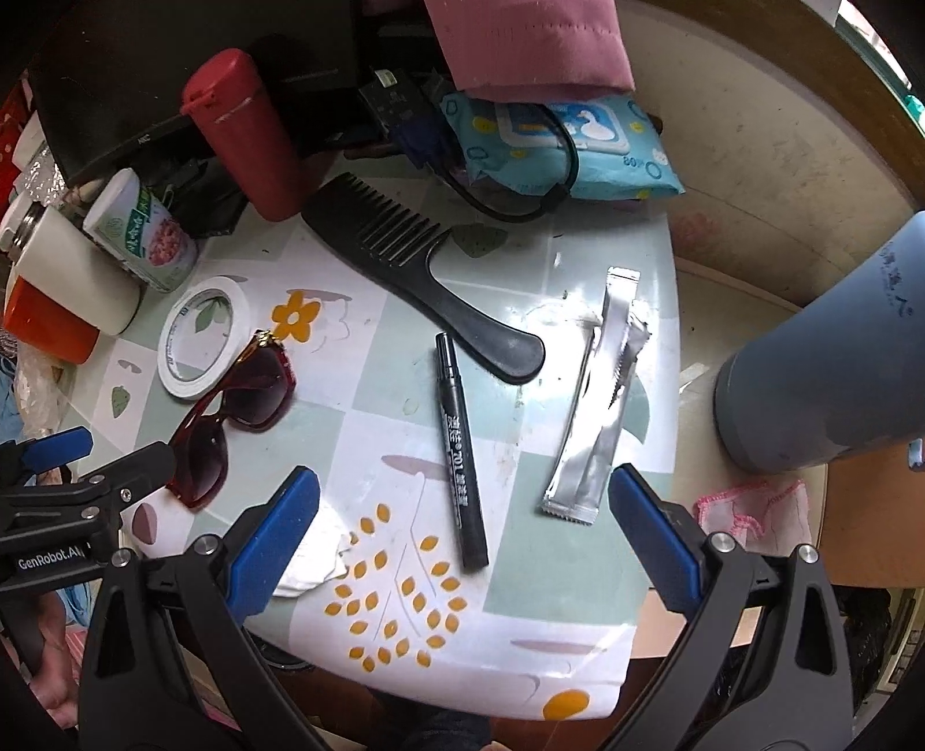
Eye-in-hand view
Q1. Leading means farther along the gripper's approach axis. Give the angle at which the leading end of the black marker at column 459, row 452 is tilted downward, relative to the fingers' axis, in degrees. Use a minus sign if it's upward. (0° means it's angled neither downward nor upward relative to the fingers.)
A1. -57

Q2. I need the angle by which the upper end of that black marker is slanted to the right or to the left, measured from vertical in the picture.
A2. Left by 9 deg.

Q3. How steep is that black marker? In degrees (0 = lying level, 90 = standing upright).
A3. 1 deg.

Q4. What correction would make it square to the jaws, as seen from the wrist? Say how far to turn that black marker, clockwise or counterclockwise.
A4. Turn it CW by 10 deg.

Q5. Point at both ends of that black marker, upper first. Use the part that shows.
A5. column 441, row 332 and column 477, row 570

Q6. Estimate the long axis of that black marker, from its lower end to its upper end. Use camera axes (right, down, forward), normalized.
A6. (-0.15, -0.94, 0.29)

